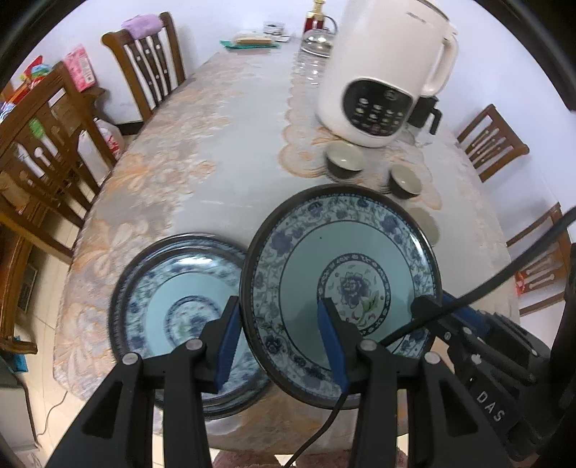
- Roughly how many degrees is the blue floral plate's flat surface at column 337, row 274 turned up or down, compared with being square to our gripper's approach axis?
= 28 degrees up
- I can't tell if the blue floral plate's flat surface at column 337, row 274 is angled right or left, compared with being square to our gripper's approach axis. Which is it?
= right
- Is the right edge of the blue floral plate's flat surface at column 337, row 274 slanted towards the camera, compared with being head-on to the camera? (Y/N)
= N
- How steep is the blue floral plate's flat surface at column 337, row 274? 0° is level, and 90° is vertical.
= 13 degrees
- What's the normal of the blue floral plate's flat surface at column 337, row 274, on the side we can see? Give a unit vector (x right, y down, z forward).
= (0.20, -0.26, -0.94)
